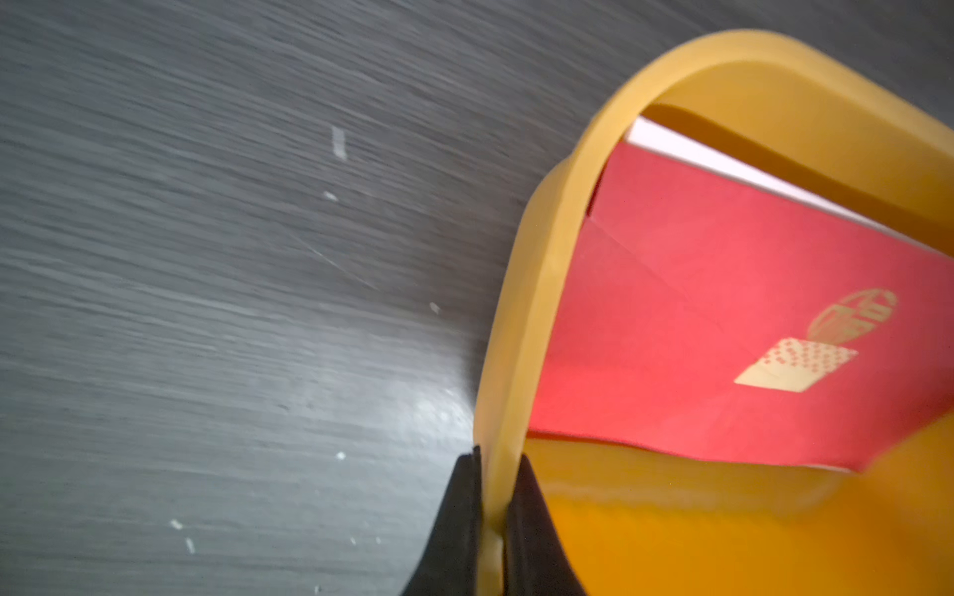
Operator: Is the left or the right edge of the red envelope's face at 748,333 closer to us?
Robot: The left edge.
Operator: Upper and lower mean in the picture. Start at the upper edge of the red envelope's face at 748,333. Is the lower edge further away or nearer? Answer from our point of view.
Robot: Further away.
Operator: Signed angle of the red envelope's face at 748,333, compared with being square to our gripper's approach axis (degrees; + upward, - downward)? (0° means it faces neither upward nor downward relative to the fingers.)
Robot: -5
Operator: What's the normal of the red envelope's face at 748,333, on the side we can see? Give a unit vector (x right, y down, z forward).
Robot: (0.08, 0.55, -0.83)
